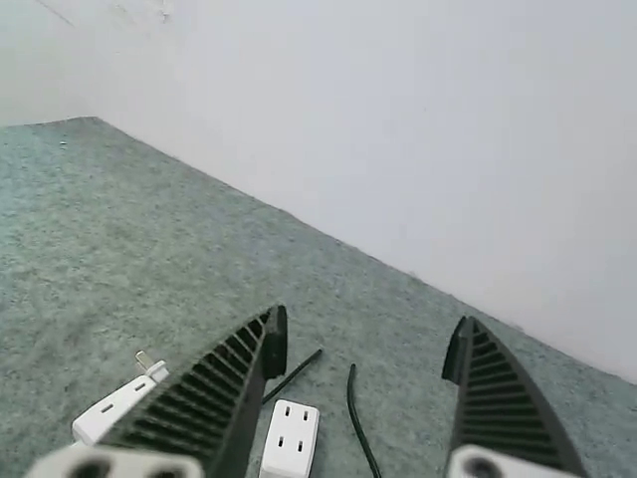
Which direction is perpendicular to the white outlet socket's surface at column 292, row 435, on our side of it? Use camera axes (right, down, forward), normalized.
x=0.18, y=-0.85, z=-0.49
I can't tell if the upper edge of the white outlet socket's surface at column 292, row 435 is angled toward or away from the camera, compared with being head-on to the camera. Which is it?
Away from the camera.
